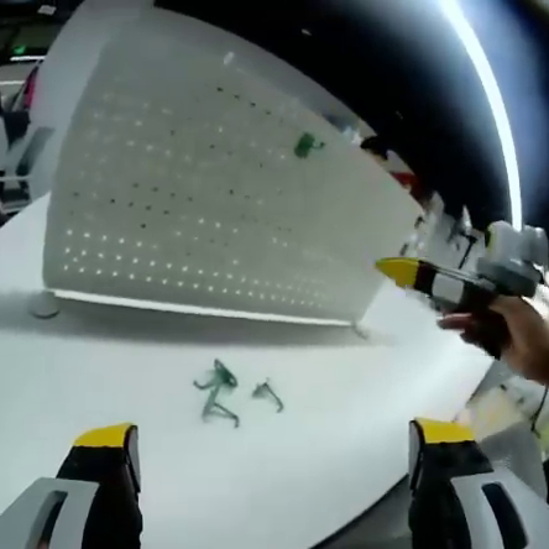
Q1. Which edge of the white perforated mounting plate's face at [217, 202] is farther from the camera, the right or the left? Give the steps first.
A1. Normal (right, down, forward): [0.46, 0.47, -0.75]
Result: Right.

